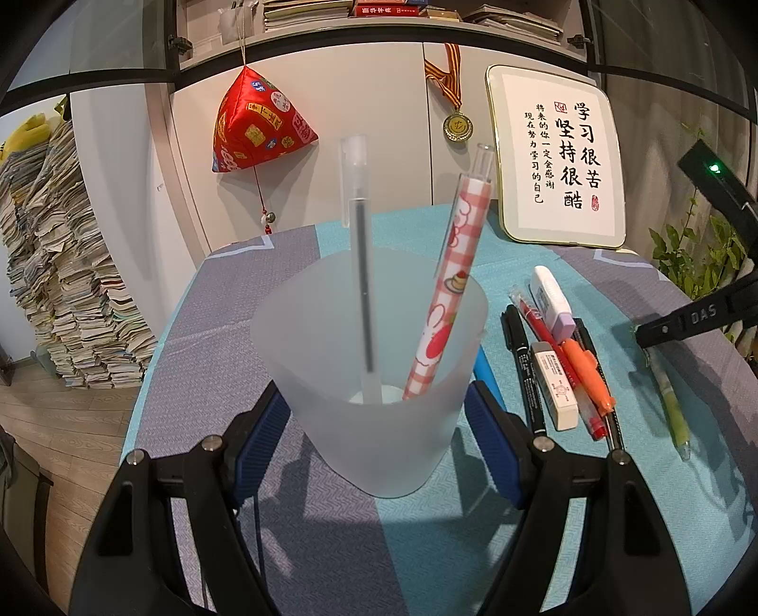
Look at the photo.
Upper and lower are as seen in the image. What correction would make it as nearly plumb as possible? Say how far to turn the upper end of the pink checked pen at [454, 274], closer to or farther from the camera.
Turn it closer to the camera by 18°.
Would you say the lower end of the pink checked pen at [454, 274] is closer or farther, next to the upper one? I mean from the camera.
Farther.
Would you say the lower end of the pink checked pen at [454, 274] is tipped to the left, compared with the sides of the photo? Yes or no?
Yes.
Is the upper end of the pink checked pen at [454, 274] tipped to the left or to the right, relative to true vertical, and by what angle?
Right by 12°.
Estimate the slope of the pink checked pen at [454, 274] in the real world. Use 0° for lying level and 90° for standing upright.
69°.
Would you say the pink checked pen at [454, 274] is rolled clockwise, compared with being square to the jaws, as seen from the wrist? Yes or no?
Yes.
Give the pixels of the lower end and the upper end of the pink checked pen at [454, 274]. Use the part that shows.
[413, 401] and [486, 145]
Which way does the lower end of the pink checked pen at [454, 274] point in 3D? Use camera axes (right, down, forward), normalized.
[-0.19, 0.89, 0.40]
